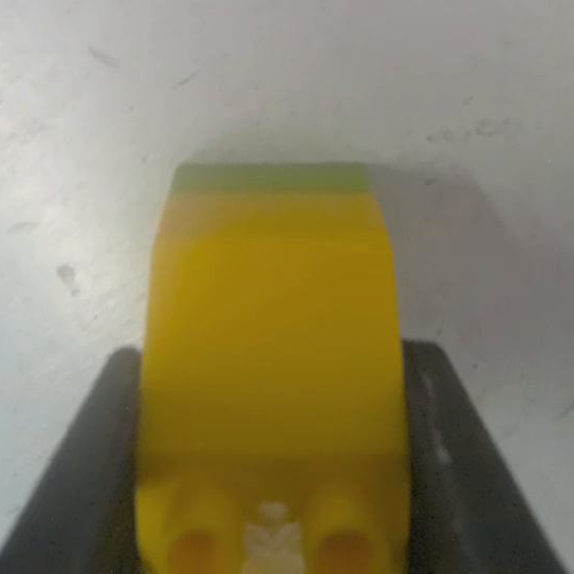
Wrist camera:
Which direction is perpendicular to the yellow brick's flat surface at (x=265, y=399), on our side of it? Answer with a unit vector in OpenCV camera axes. x=0.07, y=-0.05, z=-1.00
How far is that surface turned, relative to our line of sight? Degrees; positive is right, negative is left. 2
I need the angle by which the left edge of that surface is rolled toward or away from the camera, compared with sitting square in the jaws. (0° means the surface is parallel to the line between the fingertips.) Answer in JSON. {"direction": "away", "degrees": 2}
